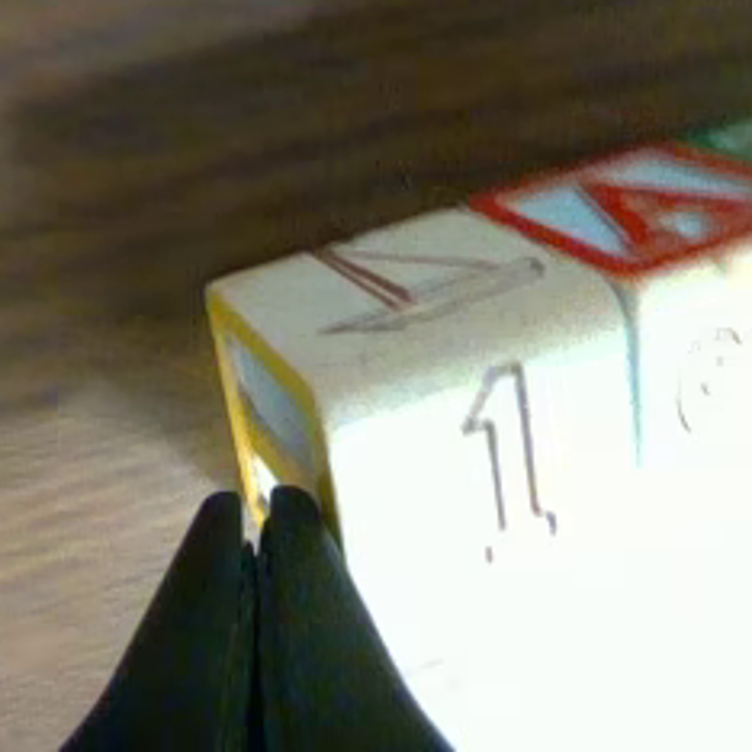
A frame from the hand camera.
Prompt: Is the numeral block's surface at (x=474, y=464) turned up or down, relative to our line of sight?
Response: Down.

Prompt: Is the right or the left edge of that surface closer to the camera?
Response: The left edge.

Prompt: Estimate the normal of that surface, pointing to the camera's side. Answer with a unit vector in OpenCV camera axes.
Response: (0.41, 0.36, -0.84)

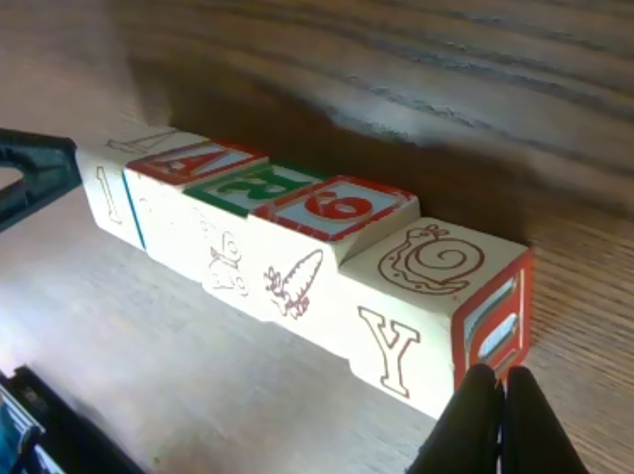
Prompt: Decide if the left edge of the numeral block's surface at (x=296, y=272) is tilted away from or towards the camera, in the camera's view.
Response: Away from the camera.

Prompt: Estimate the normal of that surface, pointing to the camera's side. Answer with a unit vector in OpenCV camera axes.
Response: (-0.75, 0.35, -0.56)

